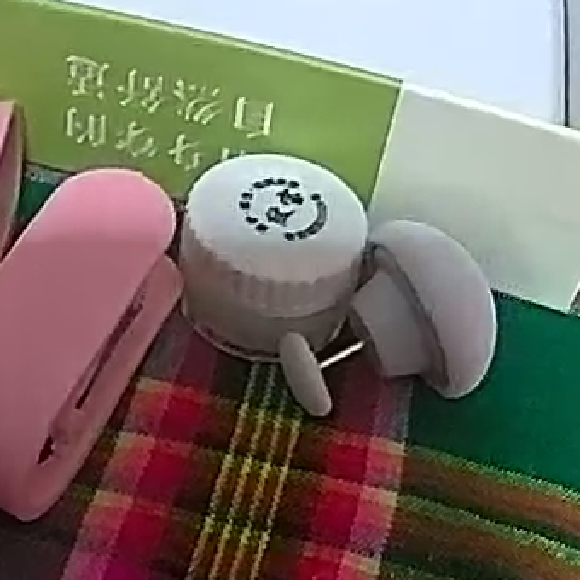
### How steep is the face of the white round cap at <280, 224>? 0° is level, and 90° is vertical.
1 degree

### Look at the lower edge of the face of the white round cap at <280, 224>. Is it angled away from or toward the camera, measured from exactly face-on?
Toward the camera

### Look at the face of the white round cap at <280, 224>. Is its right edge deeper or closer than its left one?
Deeper

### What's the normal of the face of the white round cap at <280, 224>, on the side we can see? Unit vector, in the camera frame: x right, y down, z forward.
x=0.14, y=-0.65, z=-0.75

